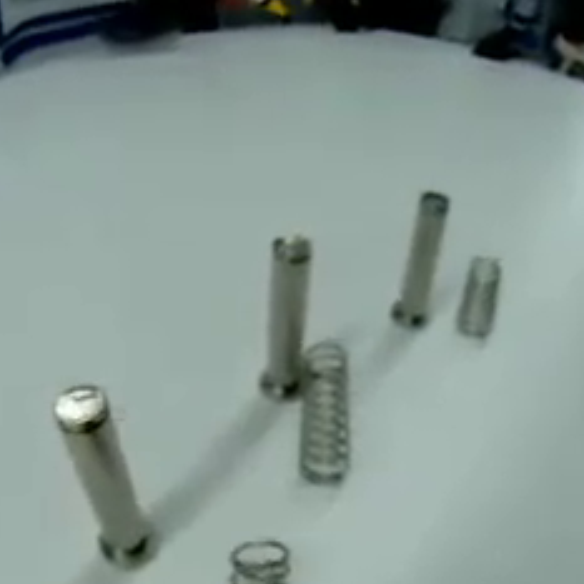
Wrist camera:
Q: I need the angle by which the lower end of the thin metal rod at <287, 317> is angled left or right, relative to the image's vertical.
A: 4° left
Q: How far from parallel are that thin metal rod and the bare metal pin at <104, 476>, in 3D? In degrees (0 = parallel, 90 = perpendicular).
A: 2°
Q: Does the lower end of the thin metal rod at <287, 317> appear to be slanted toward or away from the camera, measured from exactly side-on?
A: away from the camera
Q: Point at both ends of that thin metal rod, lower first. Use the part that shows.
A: <281, 398> and <293, 236>
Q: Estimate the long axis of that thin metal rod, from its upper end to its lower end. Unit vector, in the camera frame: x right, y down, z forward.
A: x=-0.06, y=0.83, z=0.56
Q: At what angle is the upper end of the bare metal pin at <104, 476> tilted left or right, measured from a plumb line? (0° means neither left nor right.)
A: 0°
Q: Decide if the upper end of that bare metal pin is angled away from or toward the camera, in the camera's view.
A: toward the camera
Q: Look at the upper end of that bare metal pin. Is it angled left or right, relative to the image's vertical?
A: left
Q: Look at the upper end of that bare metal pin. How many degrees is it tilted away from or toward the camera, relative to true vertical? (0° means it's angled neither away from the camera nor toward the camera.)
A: 1° away from the camera
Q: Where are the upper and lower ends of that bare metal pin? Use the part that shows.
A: <75, 387> and <137, 564>
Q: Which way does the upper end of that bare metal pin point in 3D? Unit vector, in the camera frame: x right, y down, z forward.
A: x=0.05, y=-0.84, z=-0.54
